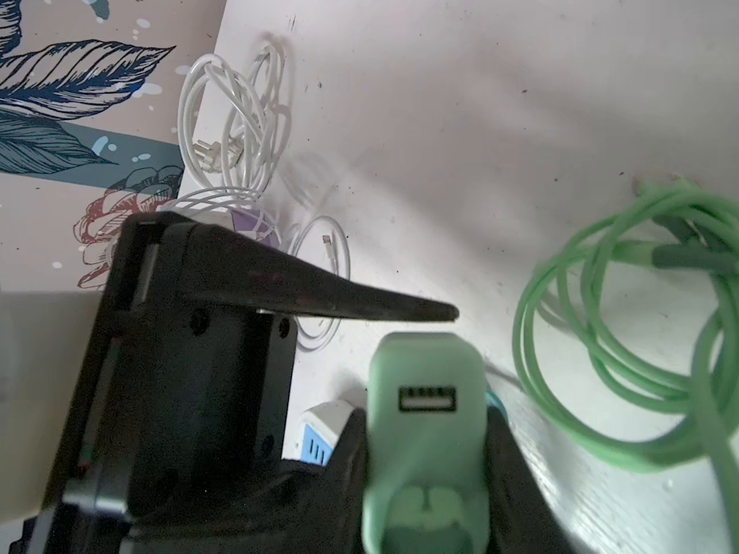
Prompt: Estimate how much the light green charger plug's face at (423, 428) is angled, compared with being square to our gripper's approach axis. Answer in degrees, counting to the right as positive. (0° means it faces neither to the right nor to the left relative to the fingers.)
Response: 2

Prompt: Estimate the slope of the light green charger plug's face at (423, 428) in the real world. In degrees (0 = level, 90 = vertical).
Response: 44°

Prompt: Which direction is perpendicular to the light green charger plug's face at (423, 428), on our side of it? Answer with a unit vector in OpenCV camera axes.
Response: x=-0.10, y=-0.08, z=-0.99

